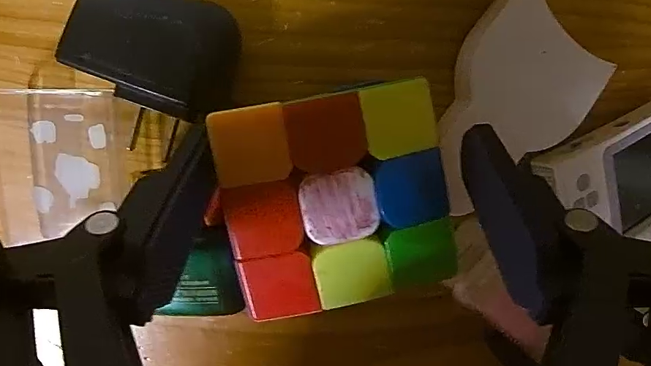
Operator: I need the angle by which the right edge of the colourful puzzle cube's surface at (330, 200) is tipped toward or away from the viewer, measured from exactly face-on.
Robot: away from the viewer by 6°
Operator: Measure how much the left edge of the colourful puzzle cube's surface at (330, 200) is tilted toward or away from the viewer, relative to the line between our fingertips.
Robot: toward the viewer by 6°
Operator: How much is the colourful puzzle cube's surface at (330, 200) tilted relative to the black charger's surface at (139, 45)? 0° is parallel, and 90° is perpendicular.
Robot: 6°
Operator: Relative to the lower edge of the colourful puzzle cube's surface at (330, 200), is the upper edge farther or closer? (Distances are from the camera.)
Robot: closer
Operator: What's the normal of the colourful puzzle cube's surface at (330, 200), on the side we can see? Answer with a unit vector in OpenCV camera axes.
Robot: x=0.10, y=0.18, z=-0.98
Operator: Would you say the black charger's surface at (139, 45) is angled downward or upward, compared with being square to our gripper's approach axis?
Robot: upward
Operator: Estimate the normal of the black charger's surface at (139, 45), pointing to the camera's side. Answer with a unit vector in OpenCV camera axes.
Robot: x=0.10, y=0.08, z=-0.99
